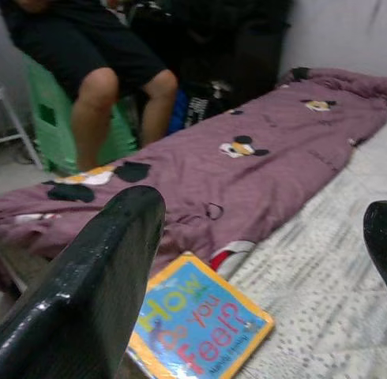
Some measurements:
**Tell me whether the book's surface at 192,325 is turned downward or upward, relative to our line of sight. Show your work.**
Normal (right, down, forward): (0.00, -0.77, -0.64)
Result: up

